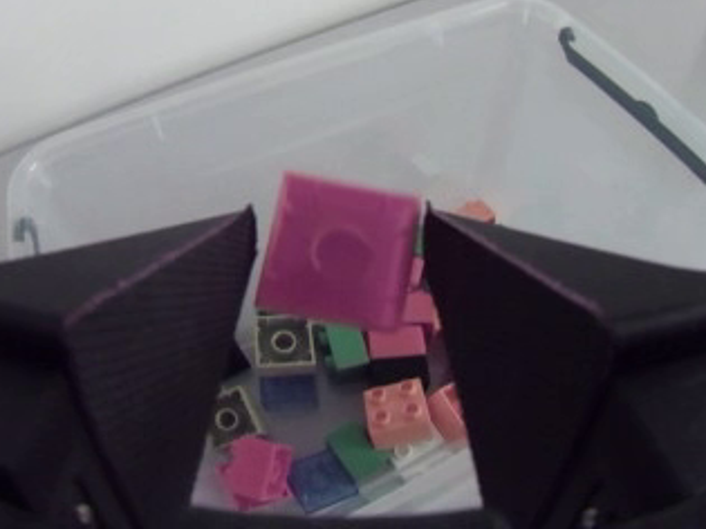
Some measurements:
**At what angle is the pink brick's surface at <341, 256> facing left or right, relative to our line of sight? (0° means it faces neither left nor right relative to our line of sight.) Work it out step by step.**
Normal (right, down, forward): (-0.01, 0.12, -0.99)
Result: 2° left

